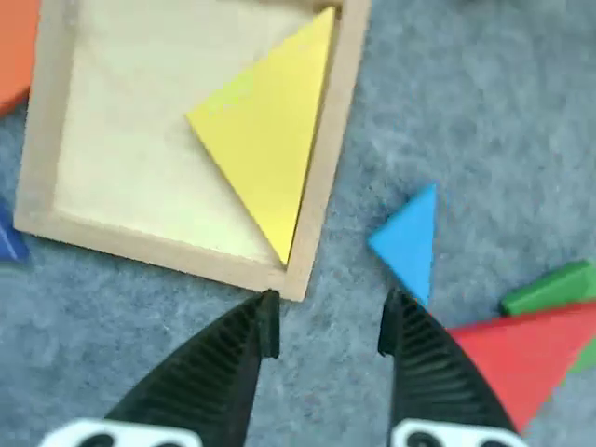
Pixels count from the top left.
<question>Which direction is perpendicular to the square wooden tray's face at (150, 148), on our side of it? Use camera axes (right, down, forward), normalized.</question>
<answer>[-0.09, 0.12, -0.99]</answer>
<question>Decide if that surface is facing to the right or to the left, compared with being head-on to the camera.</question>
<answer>Left</answer>
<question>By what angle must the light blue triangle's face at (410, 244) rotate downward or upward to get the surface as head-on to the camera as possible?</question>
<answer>Turn it up by 8°</answer>
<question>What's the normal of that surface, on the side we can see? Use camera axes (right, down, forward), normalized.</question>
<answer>[-0.06, 0.09, -0.99]</answer>
